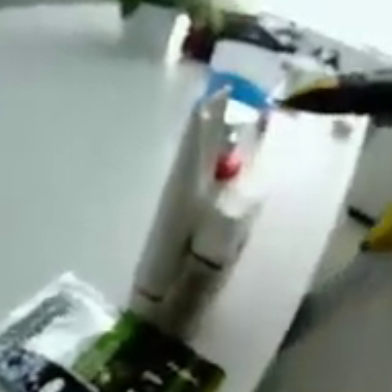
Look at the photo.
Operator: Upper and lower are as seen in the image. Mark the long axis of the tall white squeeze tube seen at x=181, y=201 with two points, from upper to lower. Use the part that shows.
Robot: x=217, y=86 and x=139, y=314
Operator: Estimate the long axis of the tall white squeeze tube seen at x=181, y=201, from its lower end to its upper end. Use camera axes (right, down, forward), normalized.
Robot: (0.31, -0.83, -0.47)
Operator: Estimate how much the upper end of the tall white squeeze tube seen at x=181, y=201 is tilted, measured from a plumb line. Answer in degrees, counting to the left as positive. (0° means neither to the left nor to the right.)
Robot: -1
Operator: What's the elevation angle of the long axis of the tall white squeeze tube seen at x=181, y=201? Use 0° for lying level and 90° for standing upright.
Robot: 89°
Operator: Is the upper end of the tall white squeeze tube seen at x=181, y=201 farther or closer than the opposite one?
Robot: closer
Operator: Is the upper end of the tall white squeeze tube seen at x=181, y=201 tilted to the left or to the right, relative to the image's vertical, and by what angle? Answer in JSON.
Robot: {"direction": "right", "degrees": 19}
